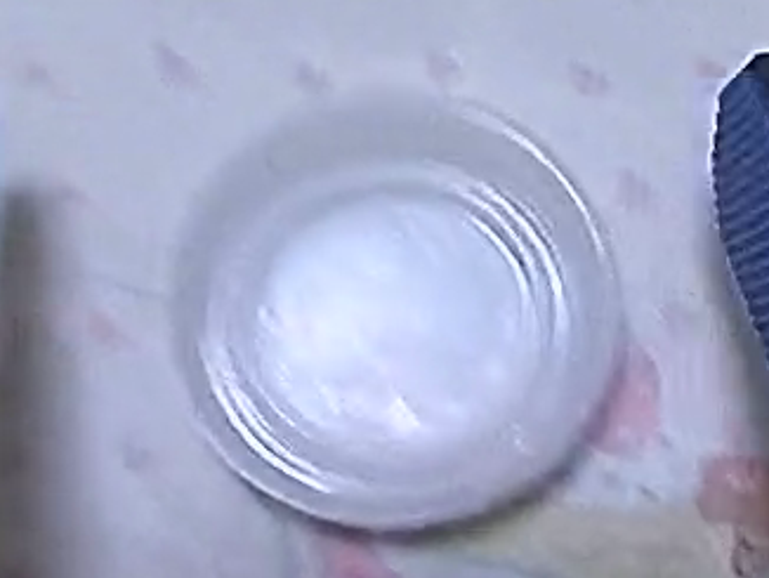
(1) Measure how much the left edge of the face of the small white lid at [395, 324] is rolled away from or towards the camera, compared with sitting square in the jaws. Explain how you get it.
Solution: Normal (right, down, forward): [0.00, -0.22, -0.98]
Line between the fingertips: [1.00, 0.00, 0.03]
Result: away from the camera by 1 degree
